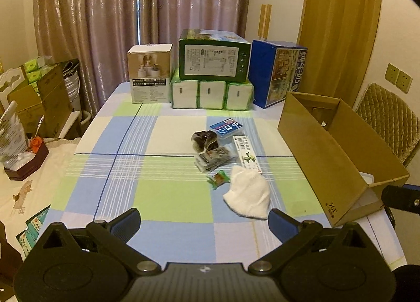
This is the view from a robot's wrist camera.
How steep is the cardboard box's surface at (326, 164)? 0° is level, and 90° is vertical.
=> 88 degrees
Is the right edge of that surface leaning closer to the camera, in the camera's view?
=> Yes
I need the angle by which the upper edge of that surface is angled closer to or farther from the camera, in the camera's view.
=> 6 degrees closer
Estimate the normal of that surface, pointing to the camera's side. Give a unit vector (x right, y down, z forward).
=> [-0.99, 0.06, -0.13]
